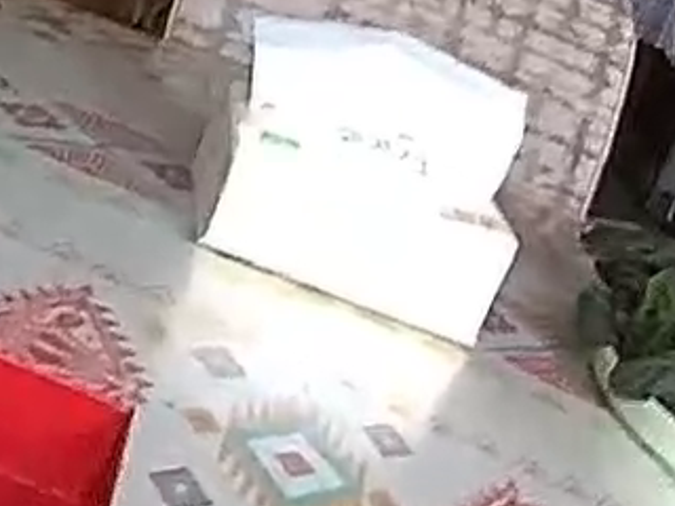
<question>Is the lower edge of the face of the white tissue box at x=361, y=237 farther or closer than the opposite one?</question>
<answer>Farther</answer>
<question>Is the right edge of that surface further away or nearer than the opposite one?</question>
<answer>Further away</answer>
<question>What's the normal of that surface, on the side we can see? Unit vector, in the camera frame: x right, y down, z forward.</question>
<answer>x=0.15, y=0.39, z=-0.91</answer>
